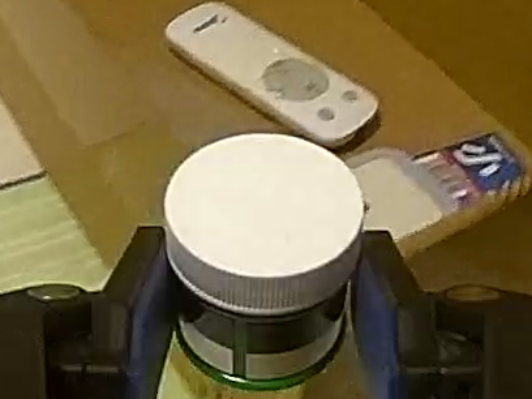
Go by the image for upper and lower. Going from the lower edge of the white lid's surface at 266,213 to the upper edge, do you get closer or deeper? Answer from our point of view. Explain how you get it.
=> Normal (right, down, forward): x=0.01, y=-0.68, z=-0.73
Result: deeper
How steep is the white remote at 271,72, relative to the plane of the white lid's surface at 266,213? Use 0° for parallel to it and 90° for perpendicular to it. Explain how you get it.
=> Ends: right 364,135; left 178,9
Axis, left to right (right, down, forward): x=0.72, y=0.55, z=-0.43
Other normal: x=0.01, y=-0.68, z=-0.73
Result: 3°
